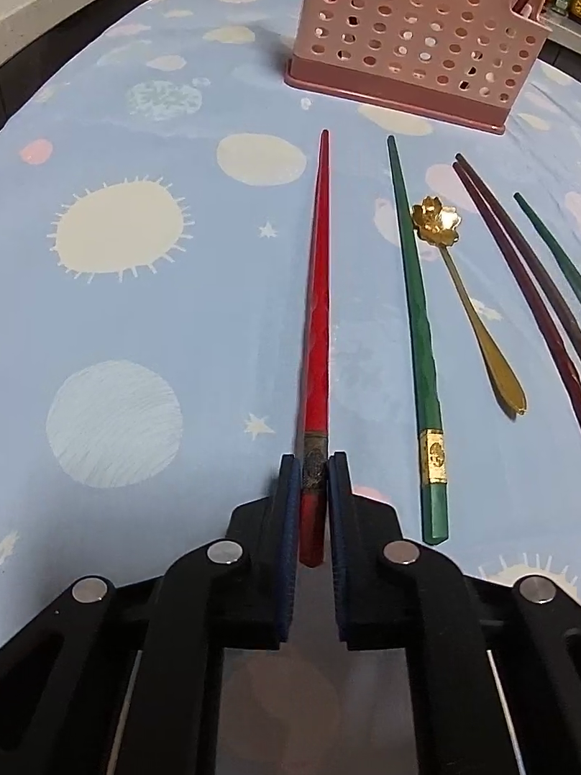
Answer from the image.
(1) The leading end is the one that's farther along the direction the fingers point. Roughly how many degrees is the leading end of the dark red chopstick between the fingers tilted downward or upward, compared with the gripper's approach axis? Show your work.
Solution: Ends: upper 323,129; lower 310,566
Axis, lower to upper (right, down, forward): [0.06, -0.85, 0.52]
Fingers: [0.04, -0.34, 0.94]
Result: up by 38°
